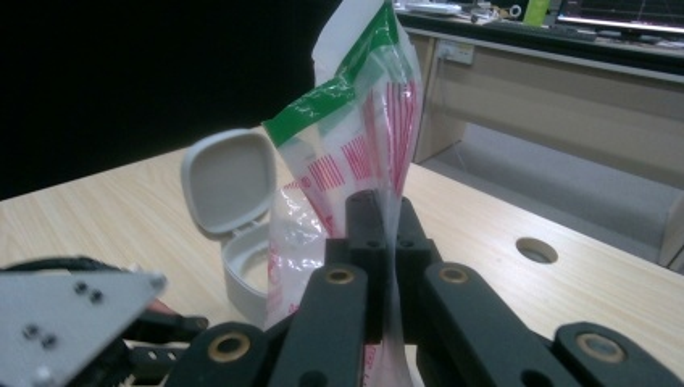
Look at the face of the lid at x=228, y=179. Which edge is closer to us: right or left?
the left edge

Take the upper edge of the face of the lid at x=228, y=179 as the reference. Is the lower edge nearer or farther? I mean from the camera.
farther

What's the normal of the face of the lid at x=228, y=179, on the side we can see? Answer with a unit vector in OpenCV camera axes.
x=0.75, y=0.42, z=-0.51

